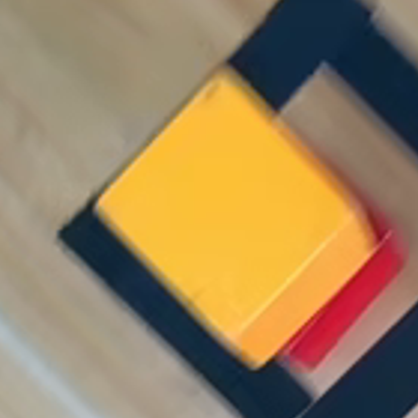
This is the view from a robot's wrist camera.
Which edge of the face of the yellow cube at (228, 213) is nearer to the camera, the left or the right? Right
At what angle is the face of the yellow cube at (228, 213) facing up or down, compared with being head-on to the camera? 13 degrees up
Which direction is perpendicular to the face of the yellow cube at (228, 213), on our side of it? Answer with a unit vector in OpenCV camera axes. (-0.22, -0.22, -0.95)
